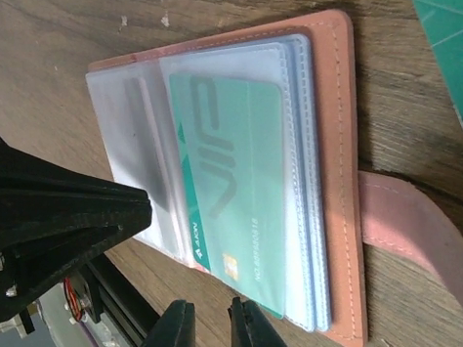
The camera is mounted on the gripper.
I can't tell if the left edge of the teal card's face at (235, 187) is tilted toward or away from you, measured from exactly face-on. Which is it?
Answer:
away
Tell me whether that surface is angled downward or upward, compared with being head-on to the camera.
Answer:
down
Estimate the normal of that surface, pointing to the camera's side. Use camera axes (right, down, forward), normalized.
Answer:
[-0.73, 0.32, -0.60]
